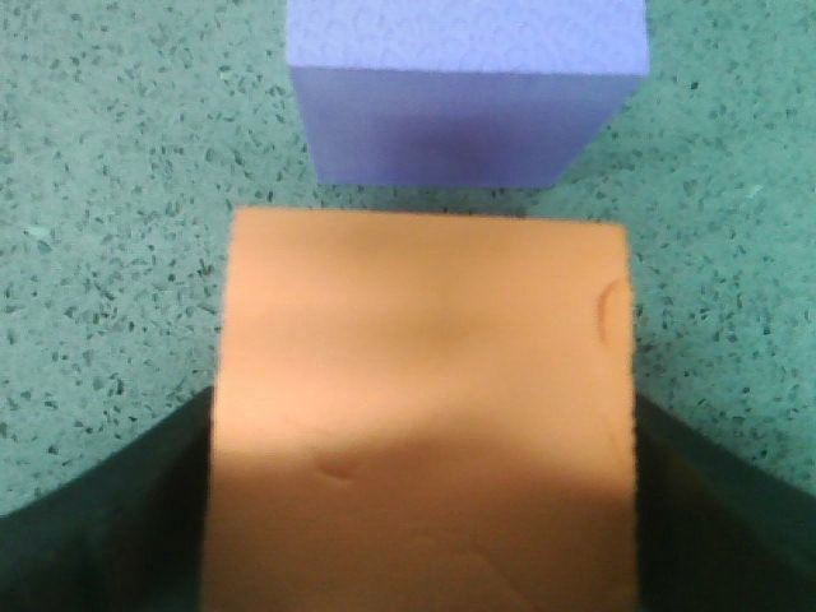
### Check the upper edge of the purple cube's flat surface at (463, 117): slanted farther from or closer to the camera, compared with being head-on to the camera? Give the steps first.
Normal (right, down, forward): [-0.01, 0.99, -0.14]
Result: closer

